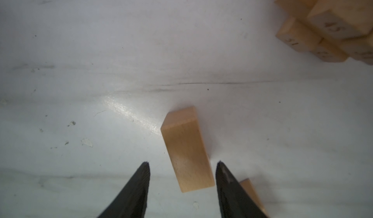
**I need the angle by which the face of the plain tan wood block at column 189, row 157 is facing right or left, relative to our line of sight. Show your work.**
Normal (right, down, forward): x=-0.04, y=0.32, z=-0.95
Result: 2° left

